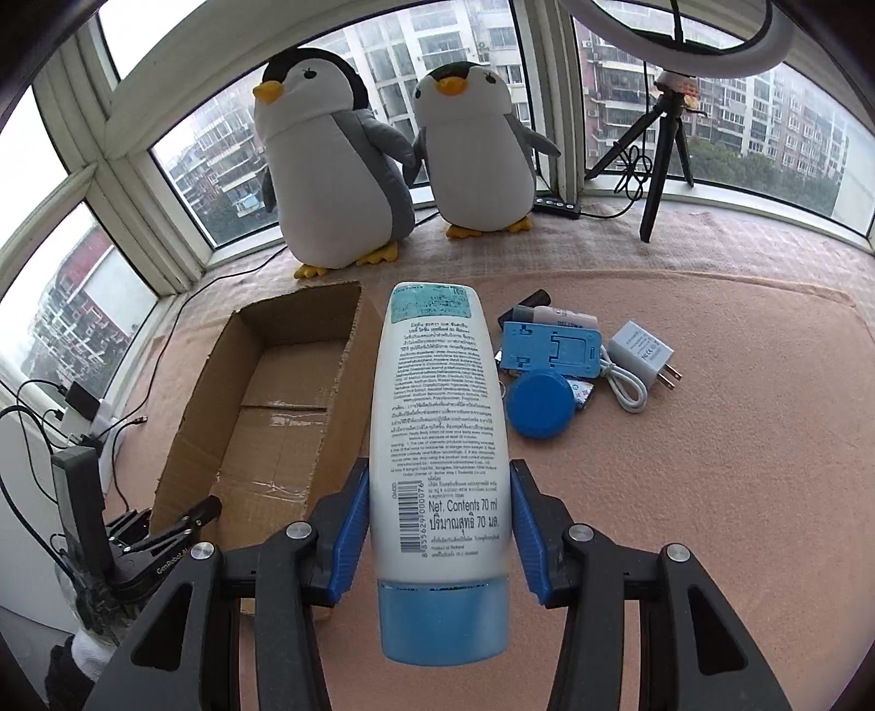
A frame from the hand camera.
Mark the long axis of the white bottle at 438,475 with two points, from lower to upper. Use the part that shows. 444,665 and 433,281
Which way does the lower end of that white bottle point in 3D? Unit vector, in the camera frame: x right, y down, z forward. [0.03, 0.88, -0.48]
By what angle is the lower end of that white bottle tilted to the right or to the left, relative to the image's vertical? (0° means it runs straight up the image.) Right by 2 degrees
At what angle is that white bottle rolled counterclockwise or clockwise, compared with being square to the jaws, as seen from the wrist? CCW by 2 degrees
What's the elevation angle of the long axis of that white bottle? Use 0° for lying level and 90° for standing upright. 9 degrees
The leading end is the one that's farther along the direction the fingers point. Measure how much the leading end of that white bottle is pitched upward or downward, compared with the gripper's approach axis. Up by 51 degrees
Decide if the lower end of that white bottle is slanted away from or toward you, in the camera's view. Toward
